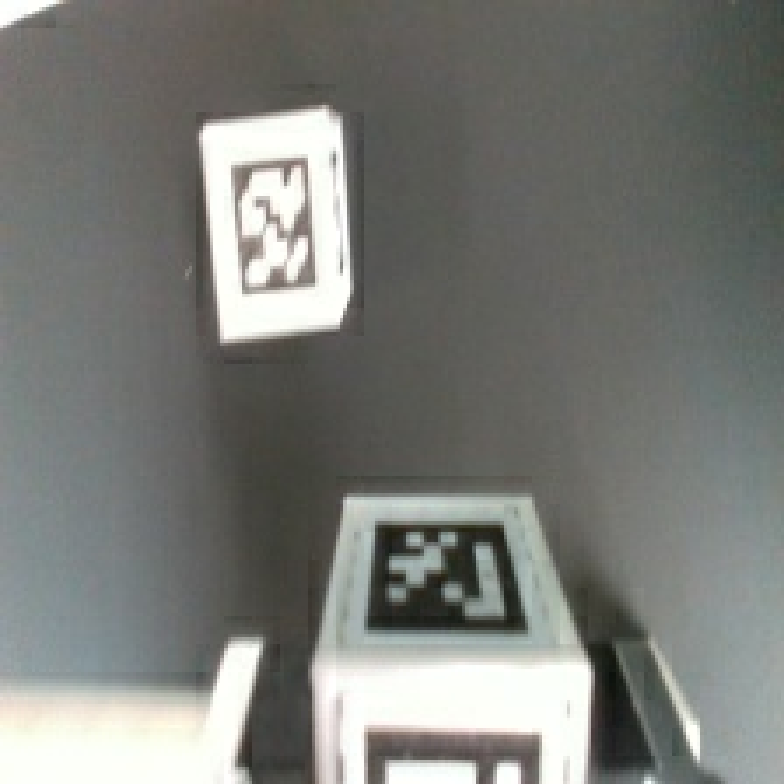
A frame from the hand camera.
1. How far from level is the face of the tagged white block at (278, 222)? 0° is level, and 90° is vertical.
0 deg
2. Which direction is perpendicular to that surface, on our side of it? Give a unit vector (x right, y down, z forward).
x=-0.01, y=0.24, z=-0.97
